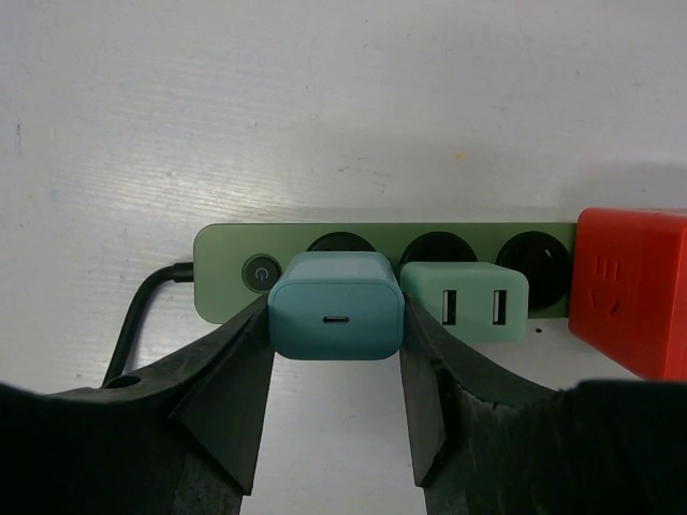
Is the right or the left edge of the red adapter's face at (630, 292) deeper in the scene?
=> the left edge
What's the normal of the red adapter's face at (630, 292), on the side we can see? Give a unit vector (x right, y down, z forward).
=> [-1.00, -0.02, -0.05]
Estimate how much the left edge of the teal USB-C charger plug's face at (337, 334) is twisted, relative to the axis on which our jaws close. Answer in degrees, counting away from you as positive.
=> 1
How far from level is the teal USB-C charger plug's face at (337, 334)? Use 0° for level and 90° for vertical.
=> 8°
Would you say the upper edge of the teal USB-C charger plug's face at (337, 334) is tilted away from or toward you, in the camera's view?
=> toward me
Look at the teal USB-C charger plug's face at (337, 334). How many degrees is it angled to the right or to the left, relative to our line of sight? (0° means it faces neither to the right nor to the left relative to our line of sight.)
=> to the left by 4°
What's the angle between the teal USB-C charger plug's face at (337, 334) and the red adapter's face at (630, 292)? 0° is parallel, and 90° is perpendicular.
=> 84°
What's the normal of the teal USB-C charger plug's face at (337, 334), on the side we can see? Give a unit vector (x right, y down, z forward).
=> [-0.06, 0.14, -0.99]
